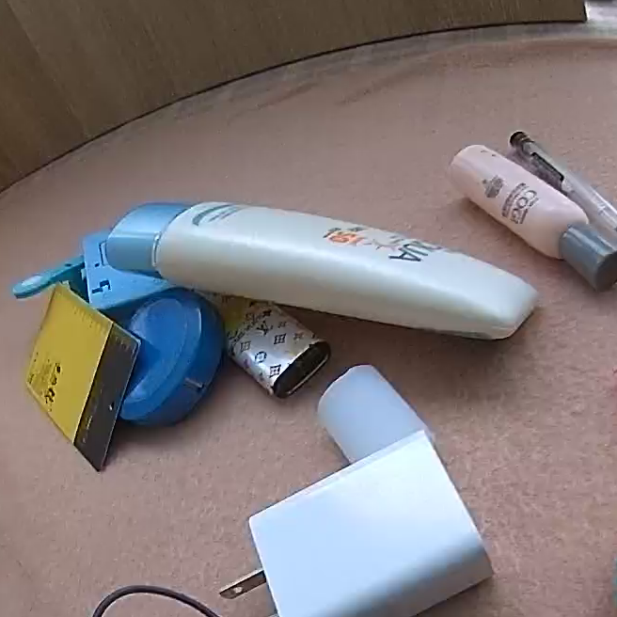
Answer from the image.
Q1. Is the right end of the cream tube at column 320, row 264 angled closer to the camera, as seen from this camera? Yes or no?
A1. Yes

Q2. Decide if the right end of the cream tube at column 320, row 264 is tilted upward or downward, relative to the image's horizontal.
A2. Down

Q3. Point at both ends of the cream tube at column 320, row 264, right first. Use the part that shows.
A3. column 529, row 320 and column 107, row 235

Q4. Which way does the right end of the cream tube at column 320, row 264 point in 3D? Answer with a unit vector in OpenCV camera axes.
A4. x=0.85, y=0.22, z=-0.47

